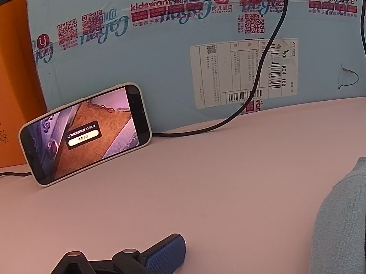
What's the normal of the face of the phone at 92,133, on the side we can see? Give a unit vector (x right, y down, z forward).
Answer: (0.27, 0.21, -0.94)
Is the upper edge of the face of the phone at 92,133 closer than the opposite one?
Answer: yes
